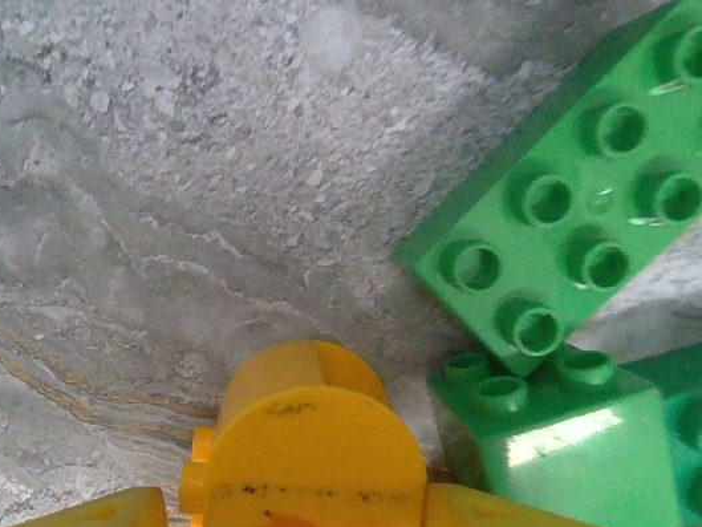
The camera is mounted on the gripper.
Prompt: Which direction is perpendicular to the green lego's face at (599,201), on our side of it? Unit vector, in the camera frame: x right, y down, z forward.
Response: x=0.11, y=0.10, z=-0.99

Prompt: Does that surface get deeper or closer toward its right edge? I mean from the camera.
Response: deeper

